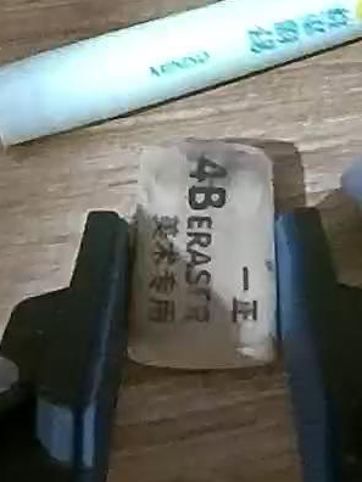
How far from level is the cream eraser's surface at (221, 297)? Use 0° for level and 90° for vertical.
2 degrees

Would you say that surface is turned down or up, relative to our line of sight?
up

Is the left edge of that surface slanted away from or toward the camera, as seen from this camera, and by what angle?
3 degrees toward

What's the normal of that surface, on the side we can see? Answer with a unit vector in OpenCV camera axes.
[0.00, -0.37, -0.93]

